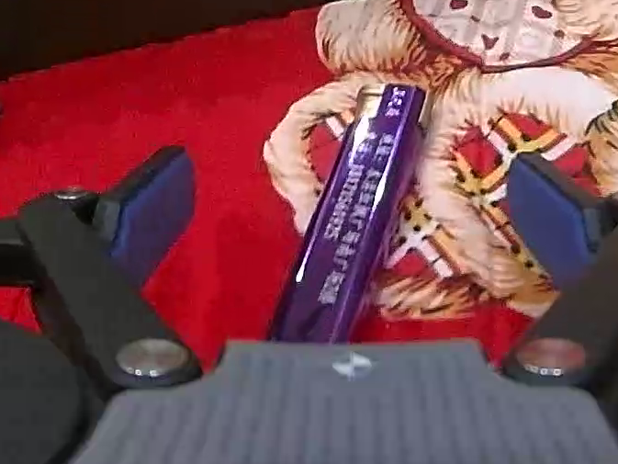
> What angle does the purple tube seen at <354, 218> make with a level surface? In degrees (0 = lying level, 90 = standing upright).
0°
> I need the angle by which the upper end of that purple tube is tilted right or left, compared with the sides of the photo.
right by 20°
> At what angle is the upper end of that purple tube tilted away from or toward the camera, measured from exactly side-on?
away by 28°
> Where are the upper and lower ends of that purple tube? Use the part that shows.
<402, 81> and <304, 353>
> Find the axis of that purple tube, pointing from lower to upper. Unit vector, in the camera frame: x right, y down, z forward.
(0.33, -0.85, 0.40)
